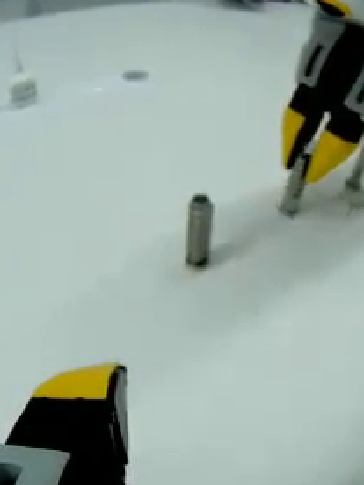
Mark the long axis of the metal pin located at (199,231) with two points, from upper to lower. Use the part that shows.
(202,195) and (197,266)
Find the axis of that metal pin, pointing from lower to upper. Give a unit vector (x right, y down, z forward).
x=0.02, y=-0.68, z=-0.73
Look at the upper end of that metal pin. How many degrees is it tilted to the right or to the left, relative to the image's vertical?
right by 4 deg
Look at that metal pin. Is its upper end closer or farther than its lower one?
closer
